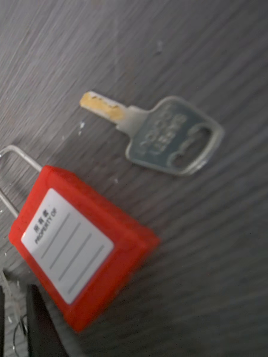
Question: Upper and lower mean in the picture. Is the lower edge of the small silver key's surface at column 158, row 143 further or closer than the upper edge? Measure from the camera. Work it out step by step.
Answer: Normal (right, down, forward): (-0.24, -0.11, -0.96)
Result: closer

